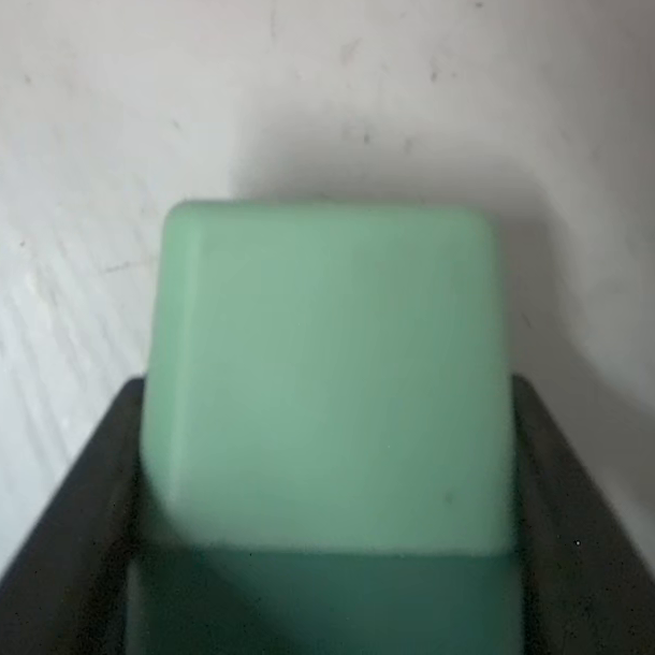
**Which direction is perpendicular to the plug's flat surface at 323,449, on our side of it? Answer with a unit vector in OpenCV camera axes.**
x=0.01, y=0.01, z=-1.00

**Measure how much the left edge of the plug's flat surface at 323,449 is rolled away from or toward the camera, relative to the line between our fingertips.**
0°

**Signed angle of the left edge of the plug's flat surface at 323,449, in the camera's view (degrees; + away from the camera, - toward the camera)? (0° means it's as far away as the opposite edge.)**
-1

